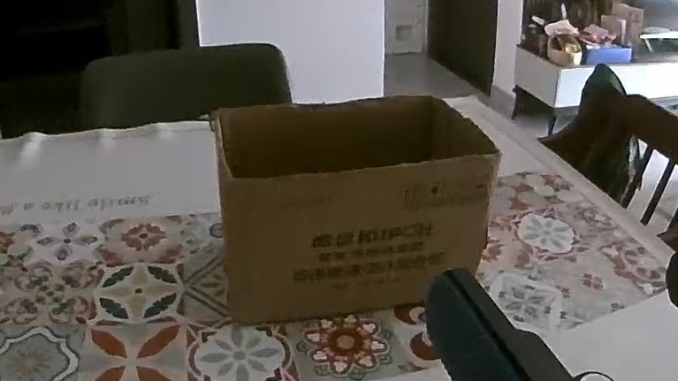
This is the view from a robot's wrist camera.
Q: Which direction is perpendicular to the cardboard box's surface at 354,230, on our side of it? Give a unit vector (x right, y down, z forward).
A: x=0.23, y=0.49, z=-0.84
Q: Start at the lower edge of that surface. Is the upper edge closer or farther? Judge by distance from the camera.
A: closer
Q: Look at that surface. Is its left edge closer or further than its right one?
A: closer
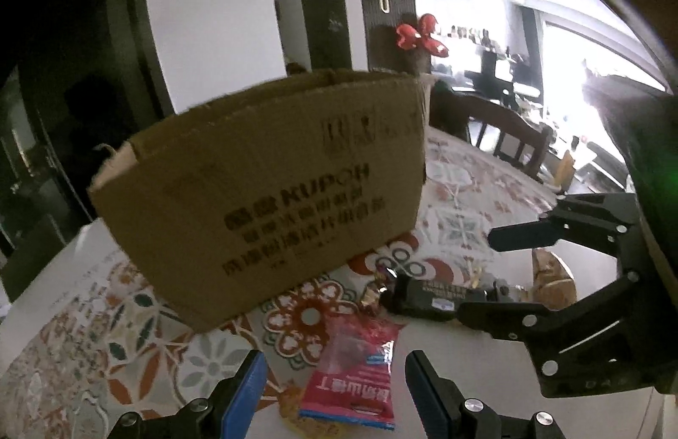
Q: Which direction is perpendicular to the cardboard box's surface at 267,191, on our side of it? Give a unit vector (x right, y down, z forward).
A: x=0.49, y=0.51, z=-0.70
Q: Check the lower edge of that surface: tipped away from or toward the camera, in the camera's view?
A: away from the camera
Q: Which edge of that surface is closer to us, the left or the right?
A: the left edge
